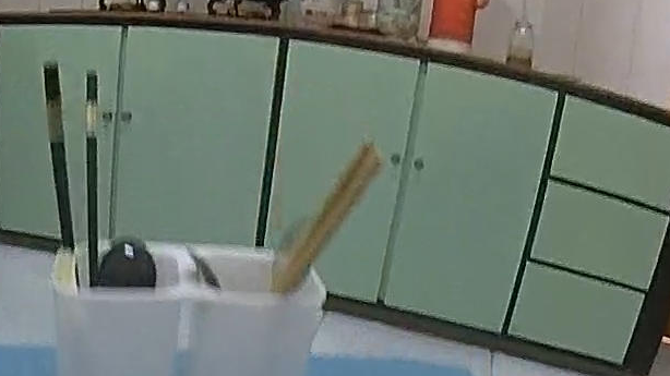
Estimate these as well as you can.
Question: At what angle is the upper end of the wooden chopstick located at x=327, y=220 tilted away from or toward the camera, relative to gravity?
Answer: Toward by 15 degrees.

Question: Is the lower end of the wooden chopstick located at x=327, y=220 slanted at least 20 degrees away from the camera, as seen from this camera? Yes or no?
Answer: Yes.

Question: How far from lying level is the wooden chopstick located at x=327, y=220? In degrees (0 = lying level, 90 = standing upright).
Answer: 63 degrees.

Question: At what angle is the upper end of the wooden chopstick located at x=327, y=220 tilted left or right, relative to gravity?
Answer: Right by 23 degrees.

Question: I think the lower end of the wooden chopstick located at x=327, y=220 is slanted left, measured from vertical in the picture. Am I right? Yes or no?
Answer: Yes.

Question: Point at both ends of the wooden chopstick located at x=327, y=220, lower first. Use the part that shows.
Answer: x=276, y=293 and x=378, y=146

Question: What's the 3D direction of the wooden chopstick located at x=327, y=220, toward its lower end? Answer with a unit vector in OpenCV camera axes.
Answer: x=-0.51, y=0.75, z=0.42

